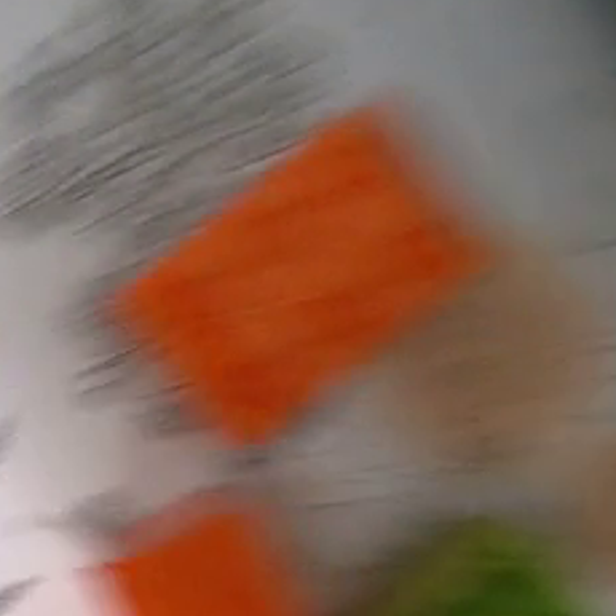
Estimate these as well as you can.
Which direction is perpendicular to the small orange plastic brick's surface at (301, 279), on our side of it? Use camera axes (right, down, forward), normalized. (0.26, -0.07, -0.96)
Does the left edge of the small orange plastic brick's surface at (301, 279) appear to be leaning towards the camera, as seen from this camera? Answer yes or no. Yes
